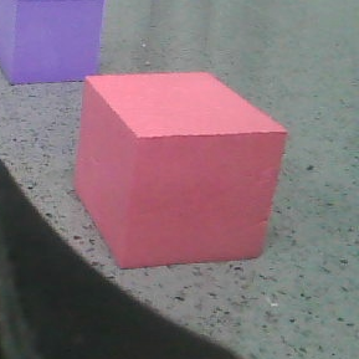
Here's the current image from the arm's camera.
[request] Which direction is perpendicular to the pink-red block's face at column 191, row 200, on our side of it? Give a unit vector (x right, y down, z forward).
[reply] [0.40, 0.52, -0.76]
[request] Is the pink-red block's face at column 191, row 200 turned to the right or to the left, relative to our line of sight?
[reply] Right
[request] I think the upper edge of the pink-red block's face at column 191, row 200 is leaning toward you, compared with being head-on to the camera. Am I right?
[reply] Yes
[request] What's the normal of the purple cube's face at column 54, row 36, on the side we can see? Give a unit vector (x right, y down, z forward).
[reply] [0.45, 0.52, -0.73]
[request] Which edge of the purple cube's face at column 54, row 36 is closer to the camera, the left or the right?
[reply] Left
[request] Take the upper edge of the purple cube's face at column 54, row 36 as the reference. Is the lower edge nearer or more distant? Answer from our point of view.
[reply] More distant
